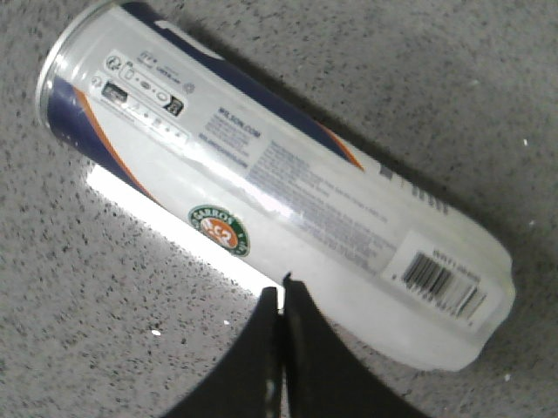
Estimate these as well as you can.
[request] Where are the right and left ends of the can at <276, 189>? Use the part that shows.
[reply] <495, 332> and <55, 44>
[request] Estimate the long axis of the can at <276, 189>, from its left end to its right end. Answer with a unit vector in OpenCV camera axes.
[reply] [0.84, 0.55, -0.02]
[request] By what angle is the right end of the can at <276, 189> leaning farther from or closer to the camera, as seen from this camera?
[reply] 4 degrees closer
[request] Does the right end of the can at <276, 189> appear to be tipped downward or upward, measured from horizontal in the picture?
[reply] Down
